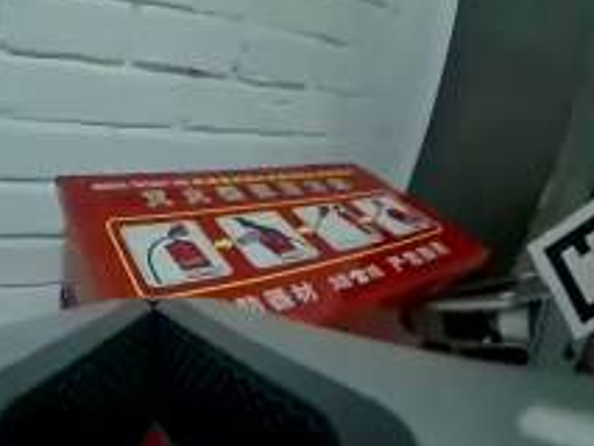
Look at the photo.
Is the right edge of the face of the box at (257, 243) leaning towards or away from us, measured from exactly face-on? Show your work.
Normal (right, down, forward): (0.32, -0.81, -0.49)
Result: Away.
